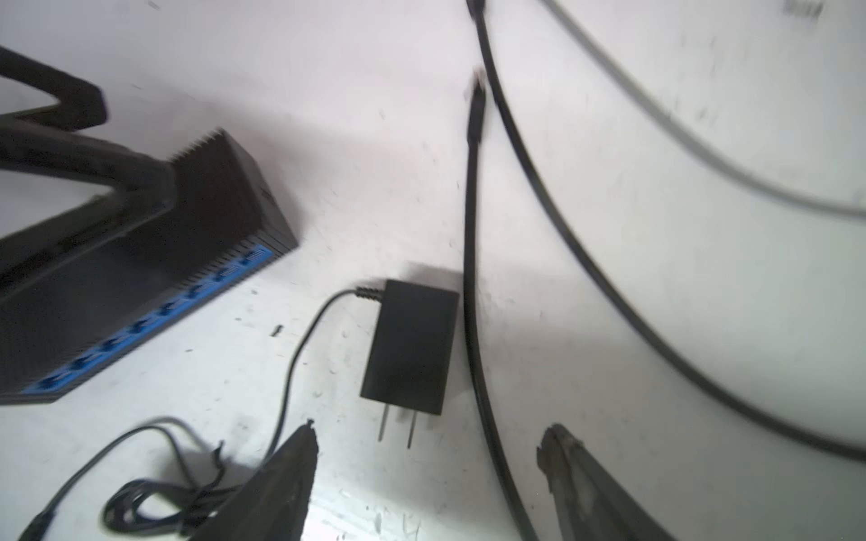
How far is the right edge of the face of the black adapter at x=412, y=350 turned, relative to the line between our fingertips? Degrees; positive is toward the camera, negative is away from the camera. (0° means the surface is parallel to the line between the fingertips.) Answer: 2
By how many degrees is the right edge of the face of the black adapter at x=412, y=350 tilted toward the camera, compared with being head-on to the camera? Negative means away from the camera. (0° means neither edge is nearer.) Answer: 5
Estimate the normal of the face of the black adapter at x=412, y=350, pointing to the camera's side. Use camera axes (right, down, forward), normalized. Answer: x=-0.02, y=-0.28, z=-0.96
